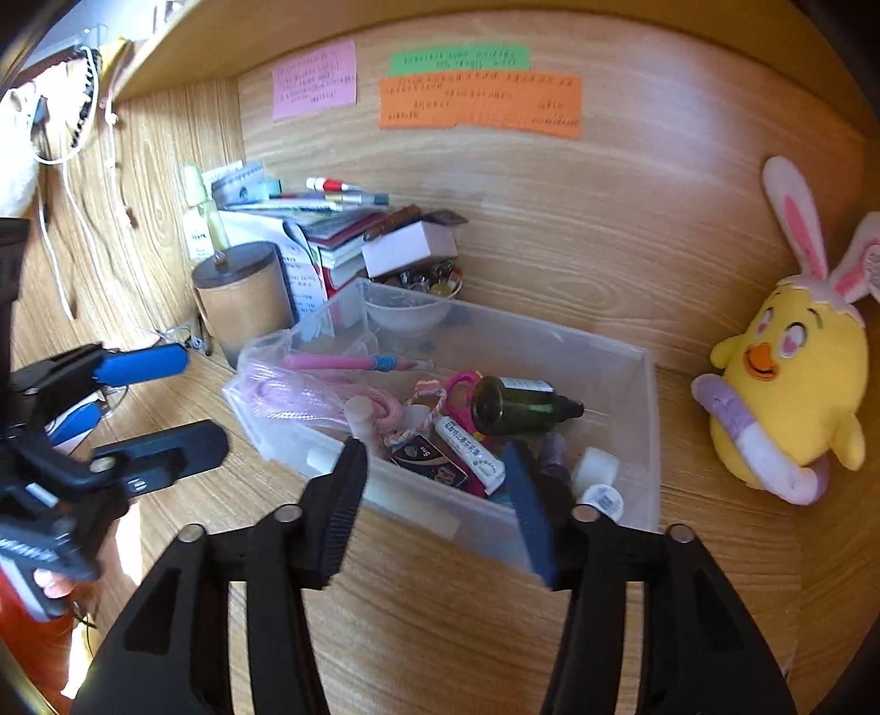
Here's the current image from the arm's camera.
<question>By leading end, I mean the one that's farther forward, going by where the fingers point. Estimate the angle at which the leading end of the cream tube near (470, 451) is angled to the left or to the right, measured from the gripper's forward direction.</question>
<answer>31 deg to the left</answer>
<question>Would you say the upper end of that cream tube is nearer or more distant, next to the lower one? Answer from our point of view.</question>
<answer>more distant</answer>
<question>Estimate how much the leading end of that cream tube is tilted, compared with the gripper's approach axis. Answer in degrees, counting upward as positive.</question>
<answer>16</answer>
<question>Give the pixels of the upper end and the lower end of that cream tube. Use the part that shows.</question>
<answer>(438, 417) and (502, 484)</answer>
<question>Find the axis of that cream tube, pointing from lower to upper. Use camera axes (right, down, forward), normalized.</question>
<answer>[-0.52, -0.43, 0.74]</answer>
